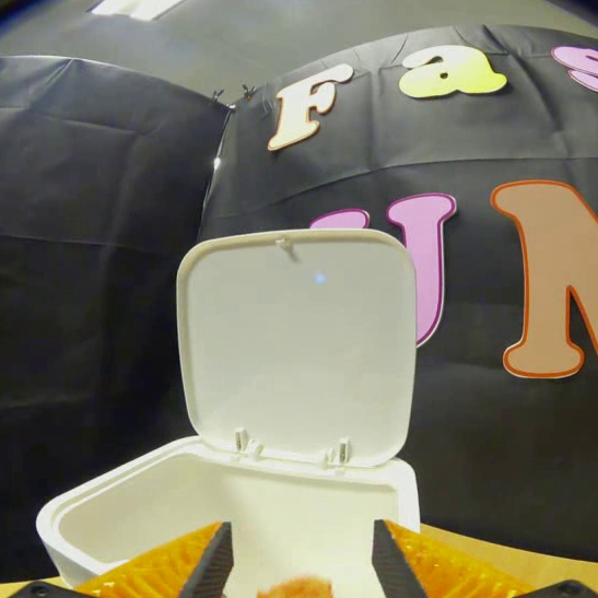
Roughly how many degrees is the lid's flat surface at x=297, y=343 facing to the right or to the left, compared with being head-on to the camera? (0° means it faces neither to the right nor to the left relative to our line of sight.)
18° left.

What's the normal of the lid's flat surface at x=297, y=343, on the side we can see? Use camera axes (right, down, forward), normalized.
[-0.31, 0.01, -0.95]

